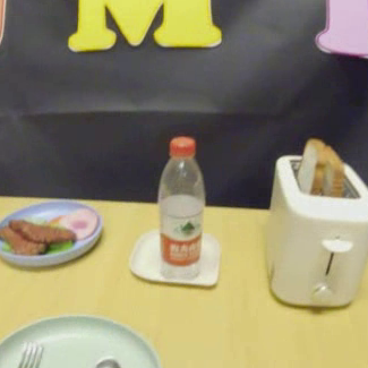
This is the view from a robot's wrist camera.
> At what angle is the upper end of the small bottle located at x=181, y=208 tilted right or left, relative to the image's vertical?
1 degree right
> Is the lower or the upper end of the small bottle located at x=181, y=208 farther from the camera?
lower
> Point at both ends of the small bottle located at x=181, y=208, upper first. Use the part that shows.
x=182, y=137 and x=179, y=279
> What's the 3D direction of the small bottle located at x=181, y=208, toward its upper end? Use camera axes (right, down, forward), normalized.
[0.02, -0.94, -0.33]
